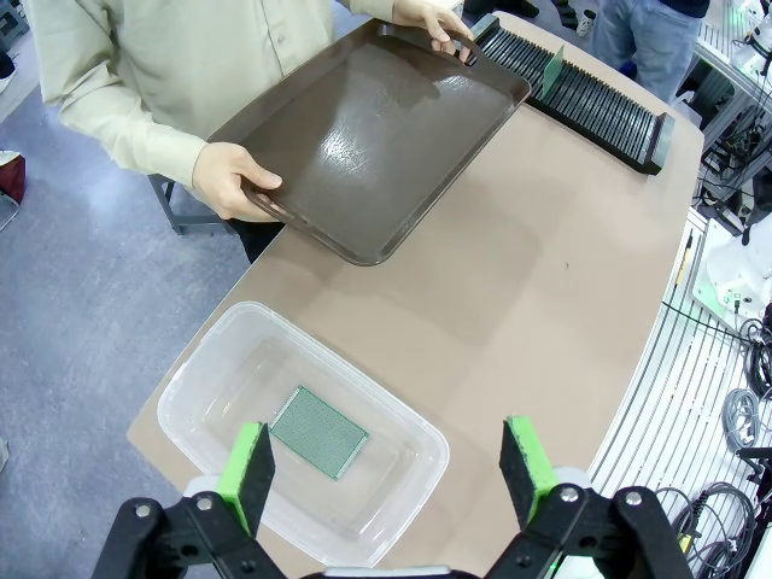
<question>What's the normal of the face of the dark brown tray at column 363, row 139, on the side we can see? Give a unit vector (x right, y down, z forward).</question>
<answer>(0.00, -0.37, -0.93)</answer>
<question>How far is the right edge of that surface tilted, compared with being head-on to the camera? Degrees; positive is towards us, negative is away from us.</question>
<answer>4</answer>
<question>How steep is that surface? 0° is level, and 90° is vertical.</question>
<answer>3°</answer>
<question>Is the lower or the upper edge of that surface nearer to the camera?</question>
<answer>Lower</answer>
